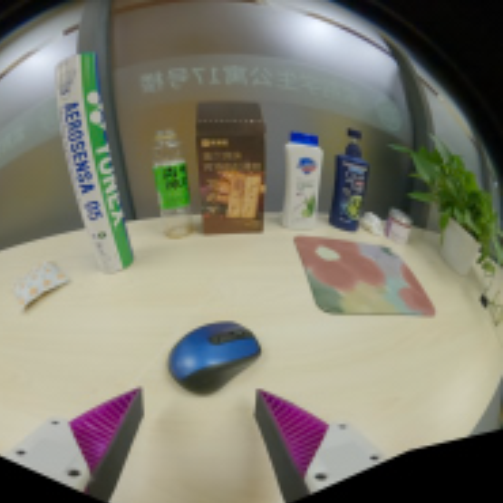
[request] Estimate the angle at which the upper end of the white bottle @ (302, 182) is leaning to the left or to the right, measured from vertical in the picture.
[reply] 4° to the right
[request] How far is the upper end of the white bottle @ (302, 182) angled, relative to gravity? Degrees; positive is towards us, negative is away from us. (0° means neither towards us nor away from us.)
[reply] -2
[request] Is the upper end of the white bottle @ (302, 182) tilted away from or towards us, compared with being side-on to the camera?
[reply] towards us
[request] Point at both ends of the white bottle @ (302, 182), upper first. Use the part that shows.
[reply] (304, 135) and (297, 230)
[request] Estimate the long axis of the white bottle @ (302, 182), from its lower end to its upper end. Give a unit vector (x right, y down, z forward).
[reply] (0.06, -0.87, -0.49)
